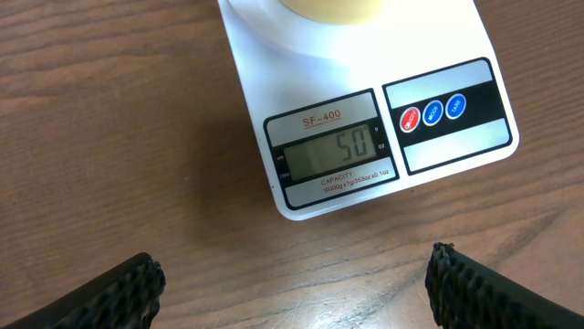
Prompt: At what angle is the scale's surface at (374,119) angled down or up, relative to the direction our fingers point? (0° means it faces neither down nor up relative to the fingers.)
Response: 28° up

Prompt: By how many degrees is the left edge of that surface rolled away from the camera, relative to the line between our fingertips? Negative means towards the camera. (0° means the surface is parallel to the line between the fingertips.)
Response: -2

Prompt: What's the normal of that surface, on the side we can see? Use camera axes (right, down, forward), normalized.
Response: (0.02, -0.04, -1.00)

